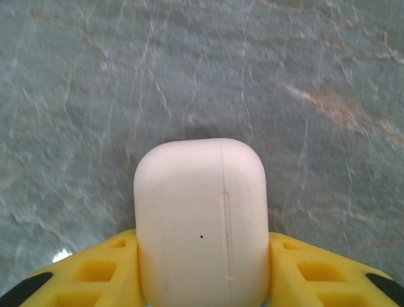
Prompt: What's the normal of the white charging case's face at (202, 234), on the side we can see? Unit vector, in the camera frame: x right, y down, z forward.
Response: (-0.02, -0.03, -1.00)

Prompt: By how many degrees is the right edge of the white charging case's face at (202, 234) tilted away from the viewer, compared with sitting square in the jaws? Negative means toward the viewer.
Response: 0

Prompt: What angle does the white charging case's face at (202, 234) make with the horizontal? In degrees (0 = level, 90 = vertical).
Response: 3 deg

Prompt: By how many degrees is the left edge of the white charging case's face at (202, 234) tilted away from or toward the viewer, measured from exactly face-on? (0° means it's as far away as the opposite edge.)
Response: 1 deg away from the viewer

